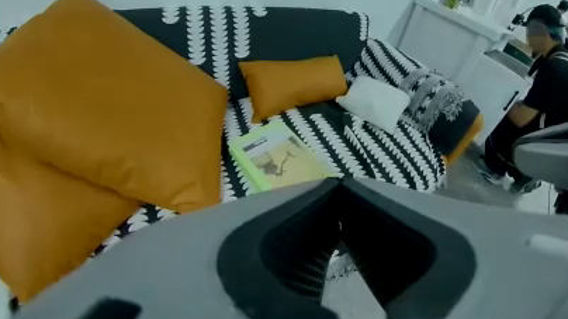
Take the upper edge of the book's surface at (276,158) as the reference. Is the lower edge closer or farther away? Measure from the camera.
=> closer
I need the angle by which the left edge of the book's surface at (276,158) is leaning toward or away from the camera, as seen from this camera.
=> toward by 2°
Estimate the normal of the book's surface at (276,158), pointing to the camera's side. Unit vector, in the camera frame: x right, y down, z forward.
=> (0.05, -0.56, -0.83)
